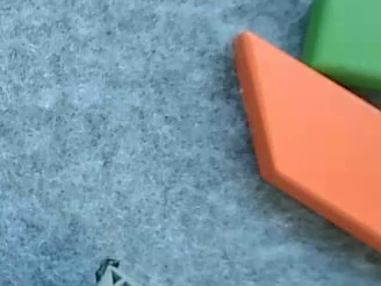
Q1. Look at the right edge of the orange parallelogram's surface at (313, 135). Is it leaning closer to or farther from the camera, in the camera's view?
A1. Farther.

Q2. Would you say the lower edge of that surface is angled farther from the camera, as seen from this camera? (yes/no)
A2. No.

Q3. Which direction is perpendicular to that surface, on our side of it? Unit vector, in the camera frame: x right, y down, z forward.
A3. (0.20, -0.15, -0.97)

